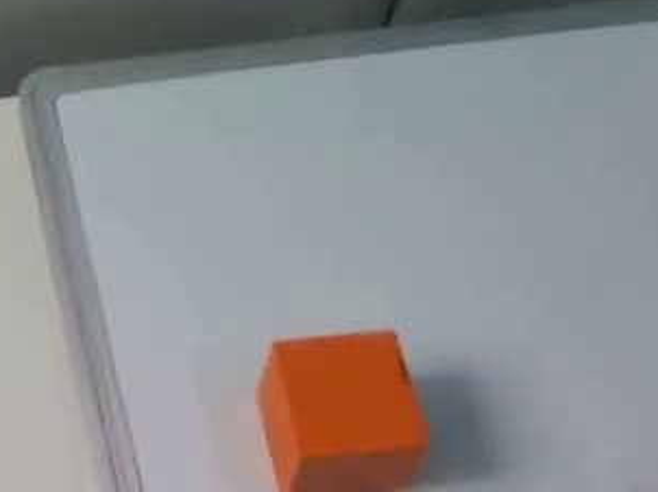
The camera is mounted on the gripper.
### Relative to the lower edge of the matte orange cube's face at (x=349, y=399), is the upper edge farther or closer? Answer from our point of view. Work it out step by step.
Normal (right, down, forward): [0.13, -0.52, -0.85]
Result: farther

